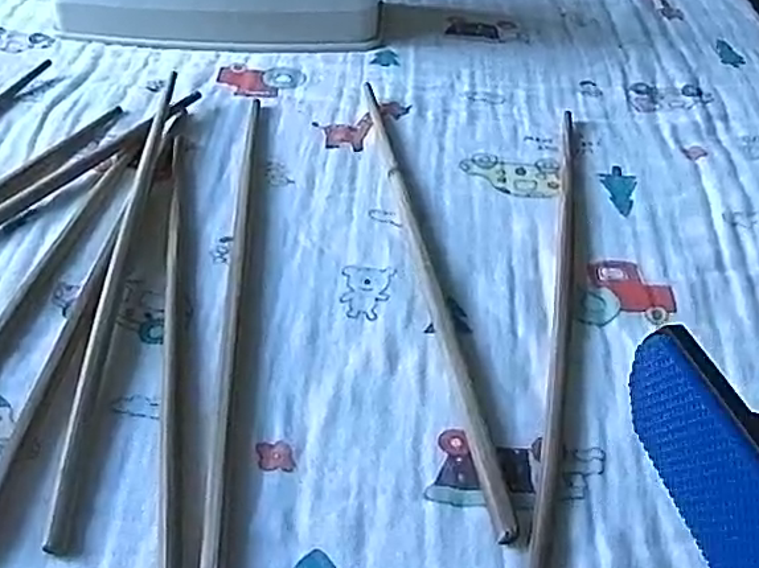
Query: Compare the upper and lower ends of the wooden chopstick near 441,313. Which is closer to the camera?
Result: The lower end.
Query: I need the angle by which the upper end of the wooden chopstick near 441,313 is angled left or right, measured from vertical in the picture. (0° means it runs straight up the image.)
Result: Left by 18°.
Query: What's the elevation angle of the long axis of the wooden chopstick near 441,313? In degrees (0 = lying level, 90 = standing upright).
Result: 1°.
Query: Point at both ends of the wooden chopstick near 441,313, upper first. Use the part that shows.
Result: 365,83 and 512,542
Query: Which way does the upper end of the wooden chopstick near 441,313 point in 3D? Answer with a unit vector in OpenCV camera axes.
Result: [-0.19, -0.73, 0.66]
